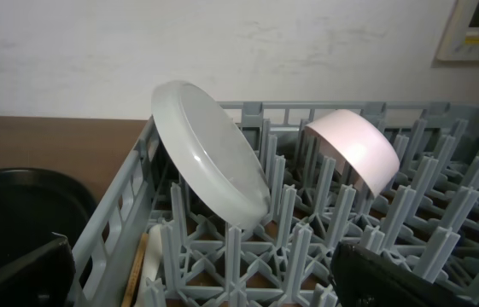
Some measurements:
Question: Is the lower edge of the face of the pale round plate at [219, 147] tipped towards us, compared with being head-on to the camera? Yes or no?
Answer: Yes

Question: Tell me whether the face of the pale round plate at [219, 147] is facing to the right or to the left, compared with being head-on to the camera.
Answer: Right

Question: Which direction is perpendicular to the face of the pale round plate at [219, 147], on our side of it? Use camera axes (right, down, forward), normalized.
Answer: (0.81, -0.53, -0.26)

